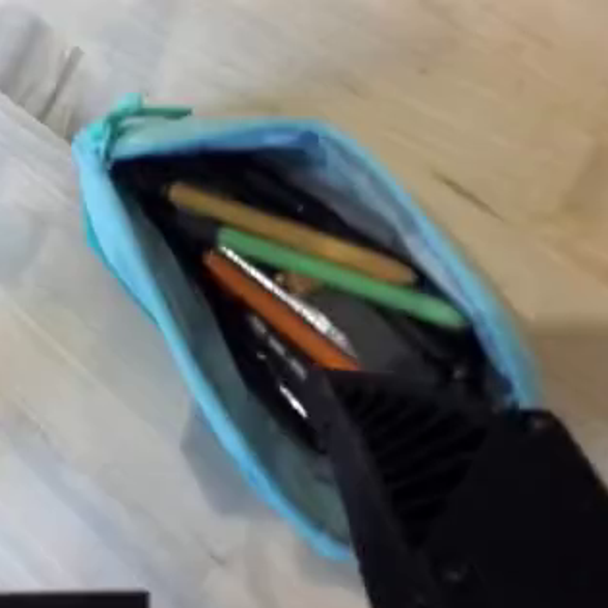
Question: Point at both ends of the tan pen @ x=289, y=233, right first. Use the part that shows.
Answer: x=415, y=279 and x=168, y=190

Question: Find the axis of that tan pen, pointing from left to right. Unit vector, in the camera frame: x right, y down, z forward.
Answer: (0.93, 0.37, -0.05)

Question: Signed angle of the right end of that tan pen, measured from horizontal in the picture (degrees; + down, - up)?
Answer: 20

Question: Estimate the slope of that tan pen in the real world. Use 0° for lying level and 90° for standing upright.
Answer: 8 degrees.

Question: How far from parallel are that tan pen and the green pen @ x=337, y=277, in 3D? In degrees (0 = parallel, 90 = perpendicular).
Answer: 5 degrees.

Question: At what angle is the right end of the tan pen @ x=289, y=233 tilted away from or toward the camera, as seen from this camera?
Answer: Toward by 6 degrees.

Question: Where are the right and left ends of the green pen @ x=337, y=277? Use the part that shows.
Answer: x=467, y=322 and x=218, y=235

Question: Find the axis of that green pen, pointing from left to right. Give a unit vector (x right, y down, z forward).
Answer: (0.92, 0.36, -0.14)

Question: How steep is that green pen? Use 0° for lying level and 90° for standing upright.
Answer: 3 degrees.

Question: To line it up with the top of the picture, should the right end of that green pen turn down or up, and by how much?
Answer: Turn it up by 19 degrees.

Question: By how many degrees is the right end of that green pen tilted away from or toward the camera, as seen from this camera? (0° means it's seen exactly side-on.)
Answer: Toward by 7 degrees.

